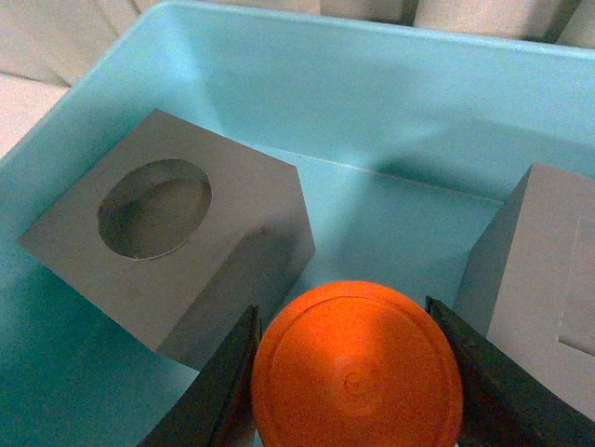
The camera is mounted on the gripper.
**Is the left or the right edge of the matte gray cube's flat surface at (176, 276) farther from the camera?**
left

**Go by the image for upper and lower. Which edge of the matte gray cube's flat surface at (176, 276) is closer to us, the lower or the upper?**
lower

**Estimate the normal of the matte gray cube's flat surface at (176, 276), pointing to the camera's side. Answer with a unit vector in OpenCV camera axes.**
[-0.12, -0.50, -0.86]

